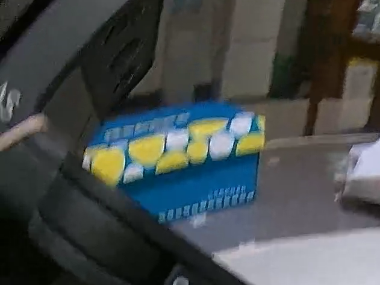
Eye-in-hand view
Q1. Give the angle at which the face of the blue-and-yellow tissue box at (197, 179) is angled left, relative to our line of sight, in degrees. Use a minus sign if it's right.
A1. -15

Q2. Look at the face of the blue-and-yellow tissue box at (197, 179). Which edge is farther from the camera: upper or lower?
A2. lower

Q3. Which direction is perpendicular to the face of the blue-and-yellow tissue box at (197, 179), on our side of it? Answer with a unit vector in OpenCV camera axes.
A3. [0.21, 0.34, -0.92]

